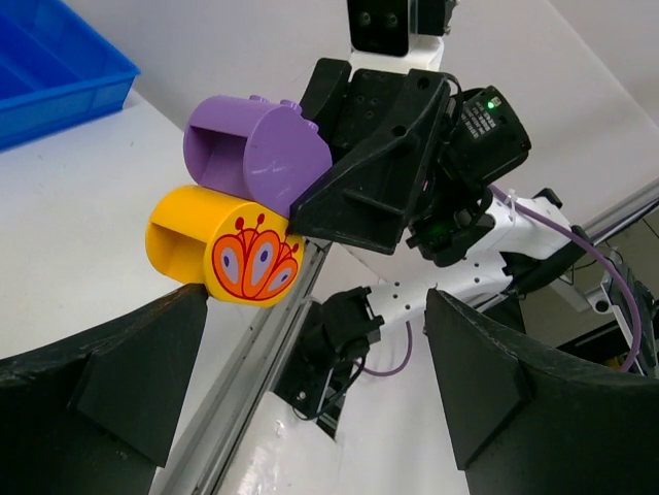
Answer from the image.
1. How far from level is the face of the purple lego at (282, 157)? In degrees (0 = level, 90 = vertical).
54°
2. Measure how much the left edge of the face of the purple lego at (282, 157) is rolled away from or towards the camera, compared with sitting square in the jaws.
towards by 58°
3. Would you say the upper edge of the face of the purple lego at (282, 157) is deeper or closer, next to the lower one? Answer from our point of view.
closer
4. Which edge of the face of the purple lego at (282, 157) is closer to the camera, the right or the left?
left
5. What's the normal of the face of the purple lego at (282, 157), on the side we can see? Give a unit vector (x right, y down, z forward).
[0.84, 0.30, -0.45]
